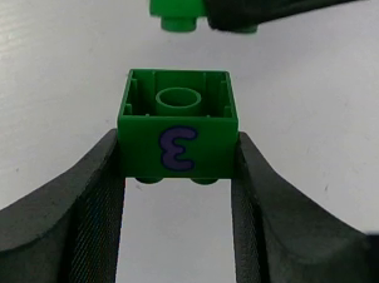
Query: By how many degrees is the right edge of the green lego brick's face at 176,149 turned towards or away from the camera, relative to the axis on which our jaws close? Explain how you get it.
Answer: Normal (right, down, forward): [-0.04, 0.52, -0.85]
Line between the fingertips: [1.00, 0.01, -0.03]
Result: 1° towards
